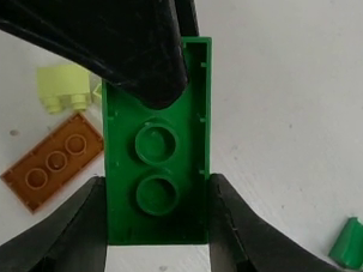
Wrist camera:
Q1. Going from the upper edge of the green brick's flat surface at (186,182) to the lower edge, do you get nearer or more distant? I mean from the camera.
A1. More distant.

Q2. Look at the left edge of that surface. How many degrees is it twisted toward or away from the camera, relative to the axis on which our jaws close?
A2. Toward by 4°.

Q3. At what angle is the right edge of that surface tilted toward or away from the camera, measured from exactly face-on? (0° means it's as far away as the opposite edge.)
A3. Away by 5°.

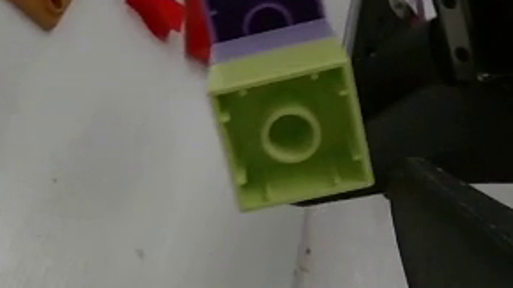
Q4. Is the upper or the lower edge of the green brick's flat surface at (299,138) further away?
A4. Lower.

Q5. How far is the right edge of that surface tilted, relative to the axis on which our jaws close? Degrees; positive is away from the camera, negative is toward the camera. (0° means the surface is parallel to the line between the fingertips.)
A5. -5

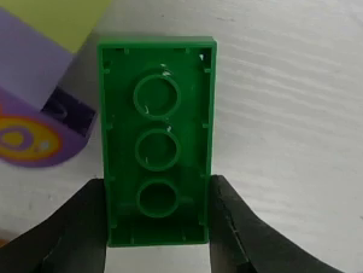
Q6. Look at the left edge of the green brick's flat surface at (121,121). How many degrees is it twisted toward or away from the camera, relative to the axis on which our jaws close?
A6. Toward by 8°.

